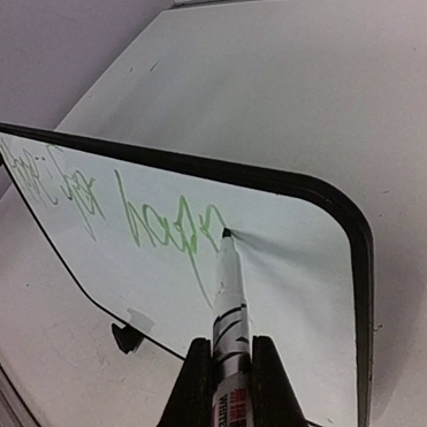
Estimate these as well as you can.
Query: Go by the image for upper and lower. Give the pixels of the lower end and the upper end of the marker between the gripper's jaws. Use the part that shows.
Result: (233,426) and (228,228)
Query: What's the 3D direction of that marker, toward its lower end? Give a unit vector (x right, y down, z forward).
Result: [-0.02, 0.45, -0.89]
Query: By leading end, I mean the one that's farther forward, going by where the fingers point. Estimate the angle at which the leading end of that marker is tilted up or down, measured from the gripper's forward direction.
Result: Down by 9 deg.
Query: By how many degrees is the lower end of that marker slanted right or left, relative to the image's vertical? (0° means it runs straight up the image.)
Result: Right by 2 deg.
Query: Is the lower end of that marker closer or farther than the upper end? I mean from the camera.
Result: Closer.
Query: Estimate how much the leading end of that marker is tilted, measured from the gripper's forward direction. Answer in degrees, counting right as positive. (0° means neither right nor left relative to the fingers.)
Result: -1
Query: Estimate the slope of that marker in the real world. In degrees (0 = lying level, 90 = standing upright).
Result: 26 deg.
